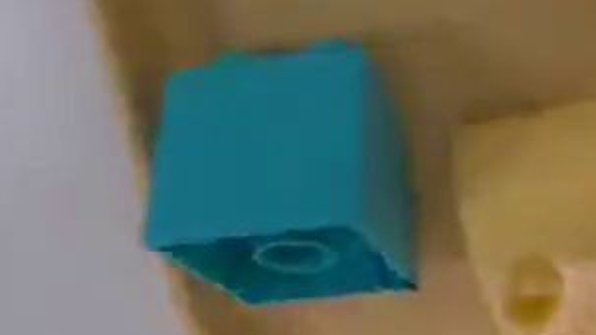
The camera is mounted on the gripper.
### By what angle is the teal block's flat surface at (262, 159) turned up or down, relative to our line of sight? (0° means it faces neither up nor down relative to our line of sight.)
up by 27°

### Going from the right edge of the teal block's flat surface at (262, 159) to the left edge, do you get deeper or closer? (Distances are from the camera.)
deeper

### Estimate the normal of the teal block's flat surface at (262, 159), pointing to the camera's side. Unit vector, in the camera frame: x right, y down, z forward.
(-0.38, -0.40, -0.83)

